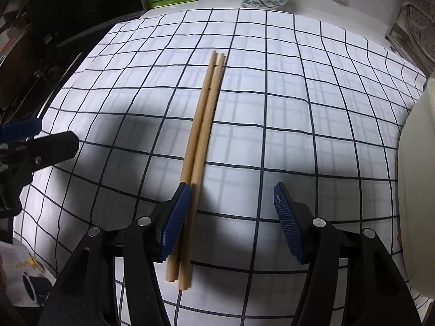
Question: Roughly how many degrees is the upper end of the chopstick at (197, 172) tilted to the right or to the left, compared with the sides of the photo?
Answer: To the right by 10 degrees

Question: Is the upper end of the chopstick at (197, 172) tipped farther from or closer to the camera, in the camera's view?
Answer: Farther from the camera

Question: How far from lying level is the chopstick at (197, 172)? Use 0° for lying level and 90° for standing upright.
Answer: 0 degrees

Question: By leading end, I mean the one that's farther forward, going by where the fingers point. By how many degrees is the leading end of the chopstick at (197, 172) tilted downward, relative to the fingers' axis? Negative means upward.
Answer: -49

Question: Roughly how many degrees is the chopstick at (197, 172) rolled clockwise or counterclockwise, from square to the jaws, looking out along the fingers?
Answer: Clockwise by 8 degrees

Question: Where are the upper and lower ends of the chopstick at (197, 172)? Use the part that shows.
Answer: (222, 54) and (182, 289)

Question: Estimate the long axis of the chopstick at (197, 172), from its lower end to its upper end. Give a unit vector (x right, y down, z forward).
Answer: [0.13, -0.93, 0.35]

